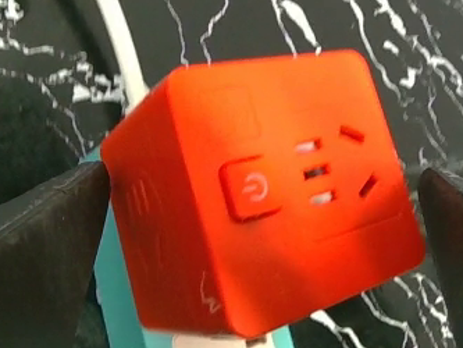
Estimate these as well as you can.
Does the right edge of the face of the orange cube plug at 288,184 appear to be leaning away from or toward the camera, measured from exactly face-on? away from the camera
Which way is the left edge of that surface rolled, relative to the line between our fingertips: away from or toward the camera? toward the camera
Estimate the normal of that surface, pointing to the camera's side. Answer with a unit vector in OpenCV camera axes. [0.40, -0.18, -0.90]
